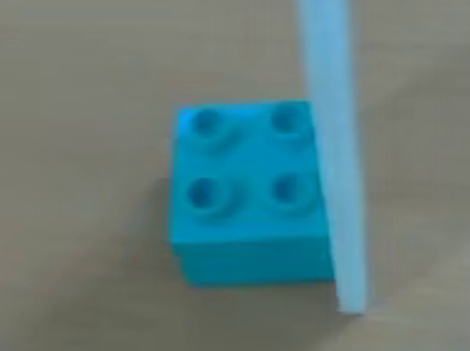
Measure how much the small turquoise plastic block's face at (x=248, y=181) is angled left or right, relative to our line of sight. Left by 7 degrees.
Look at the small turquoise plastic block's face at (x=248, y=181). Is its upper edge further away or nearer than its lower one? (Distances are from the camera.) Further away.
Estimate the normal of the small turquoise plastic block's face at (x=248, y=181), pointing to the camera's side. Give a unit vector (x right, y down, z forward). x=-0.12, y=-0.51, z=-0.85
